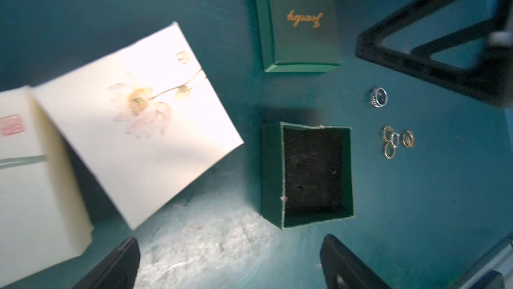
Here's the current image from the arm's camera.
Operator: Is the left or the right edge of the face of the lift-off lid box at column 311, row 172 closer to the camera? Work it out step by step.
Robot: Normal (right, down, forward): x=0.40, y=0.04, z=-0.92
Result: Left
